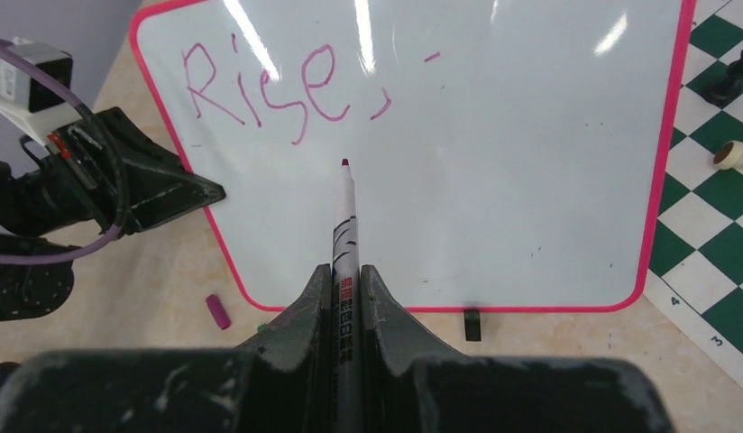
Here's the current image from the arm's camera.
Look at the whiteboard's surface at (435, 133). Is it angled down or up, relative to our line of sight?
down

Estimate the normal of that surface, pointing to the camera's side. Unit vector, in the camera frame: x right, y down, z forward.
[-0.21, 0.49, -0.84]

